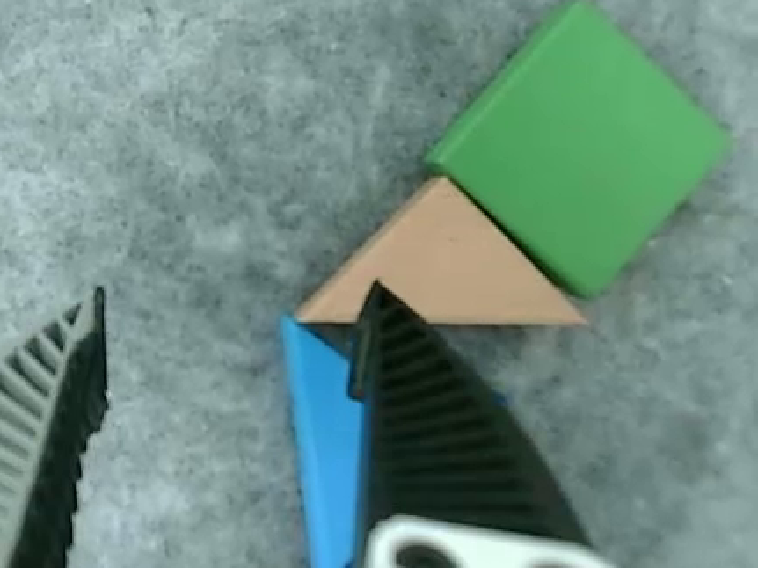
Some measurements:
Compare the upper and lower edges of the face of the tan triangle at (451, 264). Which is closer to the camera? Upper.
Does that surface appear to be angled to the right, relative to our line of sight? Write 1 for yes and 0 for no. 1
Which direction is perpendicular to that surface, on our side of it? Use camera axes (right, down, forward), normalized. [0.14, 0.20, -0.97]
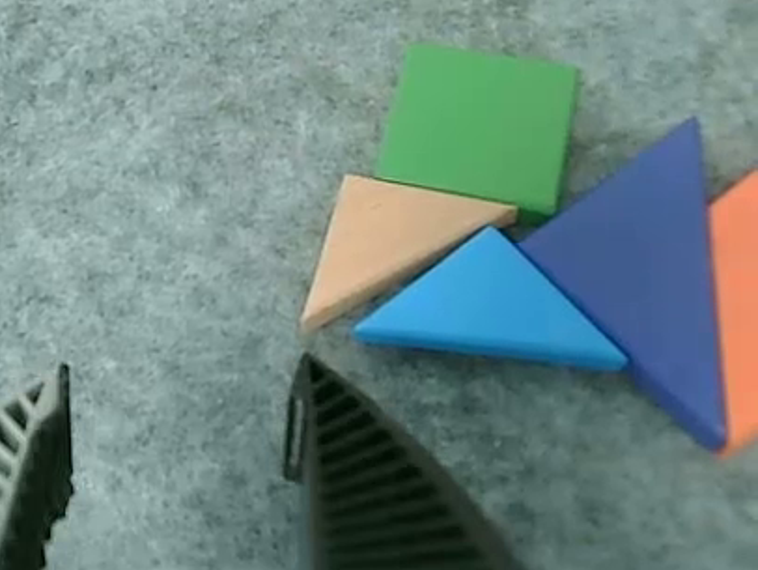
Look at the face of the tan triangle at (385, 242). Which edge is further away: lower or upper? Upper.
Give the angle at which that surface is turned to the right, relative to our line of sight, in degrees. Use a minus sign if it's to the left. -1
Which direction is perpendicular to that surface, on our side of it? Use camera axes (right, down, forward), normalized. [-0.03, -0.28, -0.96]
